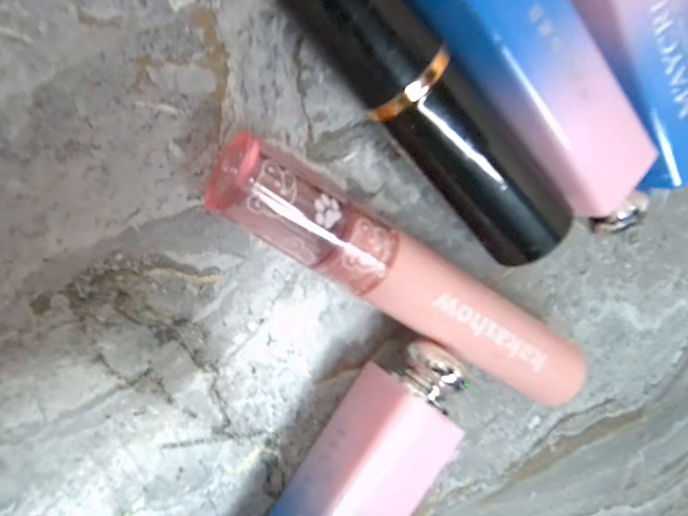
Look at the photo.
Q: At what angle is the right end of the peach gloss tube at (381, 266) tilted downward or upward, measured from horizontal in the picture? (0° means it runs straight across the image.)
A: Down by 32°.
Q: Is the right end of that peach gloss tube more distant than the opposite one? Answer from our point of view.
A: Yes.
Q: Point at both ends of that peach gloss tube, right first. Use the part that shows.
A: (577, 391) and (217, 162)
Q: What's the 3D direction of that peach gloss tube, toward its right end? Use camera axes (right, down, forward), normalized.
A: x=0.75, y=0.45, z=0.48
